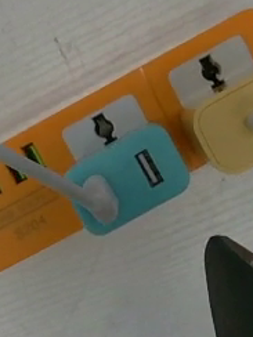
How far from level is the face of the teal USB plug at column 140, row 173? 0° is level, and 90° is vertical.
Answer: 11°
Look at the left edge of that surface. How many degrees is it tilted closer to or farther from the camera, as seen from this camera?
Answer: 1° closer to the camera
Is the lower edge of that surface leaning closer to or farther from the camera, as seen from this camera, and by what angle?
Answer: 4° closer to the camera
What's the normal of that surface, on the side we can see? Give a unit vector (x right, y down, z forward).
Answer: [-0.01, -0.08, -1.00]
